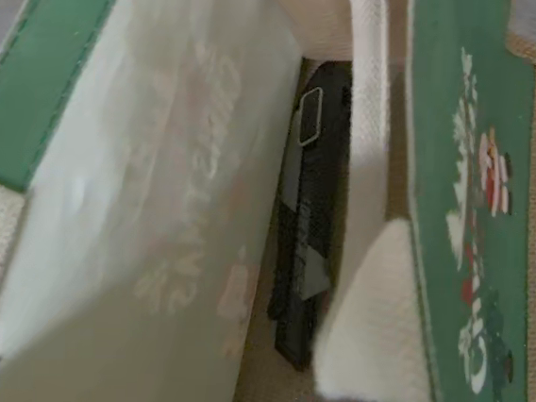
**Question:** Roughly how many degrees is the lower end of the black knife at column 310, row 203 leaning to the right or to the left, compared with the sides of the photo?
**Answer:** 6 degrees left

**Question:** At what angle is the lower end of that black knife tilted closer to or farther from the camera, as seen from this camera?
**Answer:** 7 degrees closer

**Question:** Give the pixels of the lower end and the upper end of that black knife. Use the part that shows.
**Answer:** column 292, row 368 and column 325, row 60

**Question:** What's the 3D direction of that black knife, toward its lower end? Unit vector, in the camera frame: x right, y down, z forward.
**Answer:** x=-0.15, y=0.98, z=-0.11

